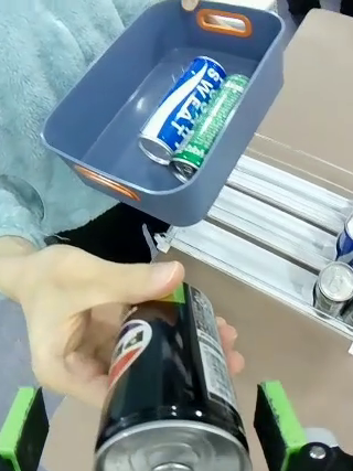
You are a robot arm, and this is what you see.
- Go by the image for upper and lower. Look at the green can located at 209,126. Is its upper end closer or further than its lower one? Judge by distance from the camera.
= further
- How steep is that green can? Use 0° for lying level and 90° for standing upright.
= 0 degrees
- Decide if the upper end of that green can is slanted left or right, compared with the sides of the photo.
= right
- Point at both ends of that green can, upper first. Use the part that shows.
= 242,74 and 177,178
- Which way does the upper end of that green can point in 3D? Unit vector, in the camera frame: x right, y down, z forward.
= x=0.49, y=-0.83, z=0.25
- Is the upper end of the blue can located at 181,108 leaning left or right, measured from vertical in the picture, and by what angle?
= 36 degrees right
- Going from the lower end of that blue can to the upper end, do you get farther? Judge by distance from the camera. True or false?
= true
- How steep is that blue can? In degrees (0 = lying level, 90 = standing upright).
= 0 degrees
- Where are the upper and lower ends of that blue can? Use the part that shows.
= 216,61 and 147,156
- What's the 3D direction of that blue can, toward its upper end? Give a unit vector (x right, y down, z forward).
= x=0.51, y=-0.82, z=0.25
